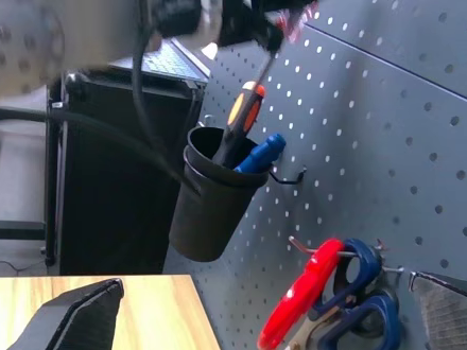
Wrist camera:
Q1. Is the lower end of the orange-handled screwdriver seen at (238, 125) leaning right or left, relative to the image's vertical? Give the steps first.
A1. Ends: lower (221, 165); upper (257, 83)
Result: left

